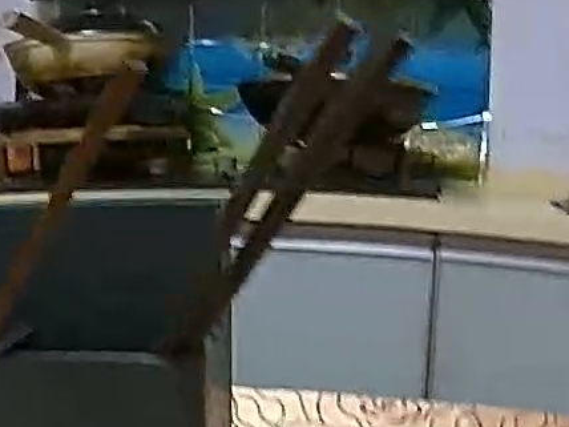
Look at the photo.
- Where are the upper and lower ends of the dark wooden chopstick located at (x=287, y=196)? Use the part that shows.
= (x=399, y=35) and (x=177, y=363)
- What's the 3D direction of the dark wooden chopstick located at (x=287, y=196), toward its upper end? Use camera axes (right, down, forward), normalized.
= [0.51, -0.76, -0.41]
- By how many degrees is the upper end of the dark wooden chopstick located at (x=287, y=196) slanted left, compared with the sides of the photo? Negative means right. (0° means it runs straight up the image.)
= -34
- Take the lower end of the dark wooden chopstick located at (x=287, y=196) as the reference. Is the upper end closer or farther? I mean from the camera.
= closer
